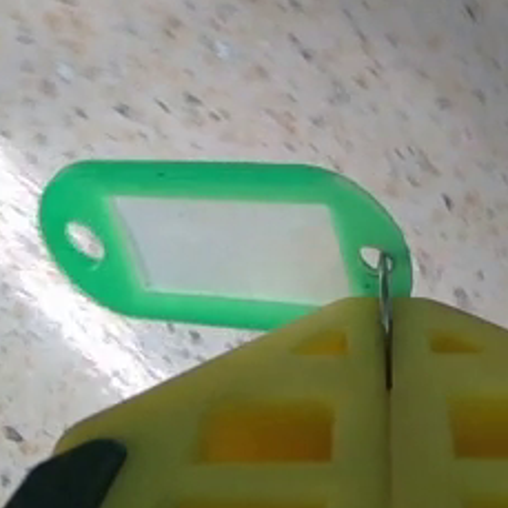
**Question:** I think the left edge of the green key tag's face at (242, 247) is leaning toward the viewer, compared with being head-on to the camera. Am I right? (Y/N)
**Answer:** N

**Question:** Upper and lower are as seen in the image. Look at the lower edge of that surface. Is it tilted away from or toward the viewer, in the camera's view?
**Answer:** away from the viewer

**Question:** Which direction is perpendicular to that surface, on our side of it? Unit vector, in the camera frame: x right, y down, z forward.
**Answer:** (-0.31, 0.54, -0.78)

